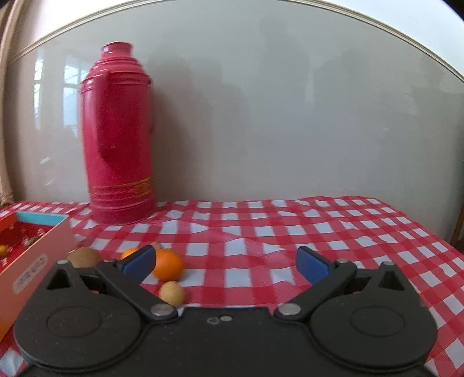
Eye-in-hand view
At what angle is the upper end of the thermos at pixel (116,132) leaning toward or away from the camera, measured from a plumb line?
2° toward the camera.
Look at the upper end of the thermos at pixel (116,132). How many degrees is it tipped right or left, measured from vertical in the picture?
1° left.
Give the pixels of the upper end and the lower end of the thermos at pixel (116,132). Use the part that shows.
(120,41) and (125,224)
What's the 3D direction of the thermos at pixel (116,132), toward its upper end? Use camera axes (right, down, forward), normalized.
[0.05, -0.95, -0.30]
